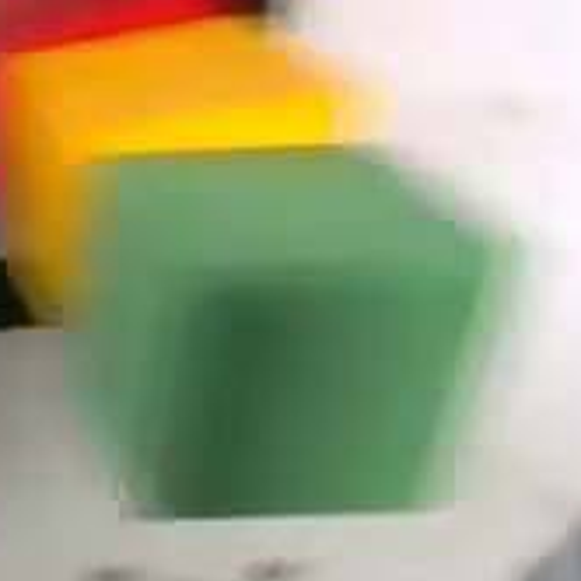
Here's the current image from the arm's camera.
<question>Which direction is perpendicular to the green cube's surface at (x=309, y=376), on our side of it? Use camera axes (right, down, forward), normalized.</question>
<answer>x=0.32, y=0.42, z=-0.85</answer>
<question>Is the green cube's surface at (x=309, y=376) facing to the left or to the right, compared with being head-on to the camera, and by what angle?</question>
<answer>Right by 22 degrees</answer>
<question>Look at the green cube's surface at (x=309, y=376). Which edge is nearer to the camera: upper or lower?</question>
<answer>Upper</answer>
